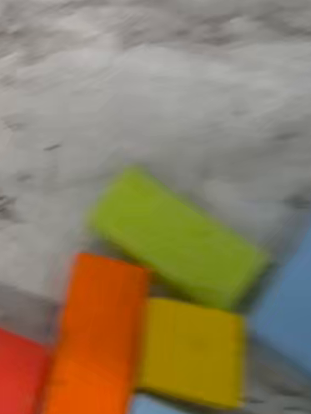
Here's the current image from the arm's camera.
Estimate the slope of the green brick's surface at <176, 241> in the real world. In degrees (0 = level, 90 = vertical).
4 degrees
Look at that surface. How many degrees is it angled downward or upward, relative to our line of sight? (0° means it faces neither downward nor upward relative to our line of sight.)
15 degrees upward
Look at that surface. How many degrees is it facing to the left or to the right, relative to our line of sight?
10 degrees to the right
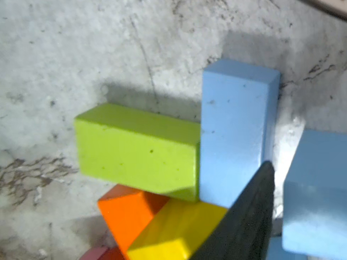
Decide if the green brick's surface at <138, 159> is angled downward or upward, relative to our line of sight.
downward
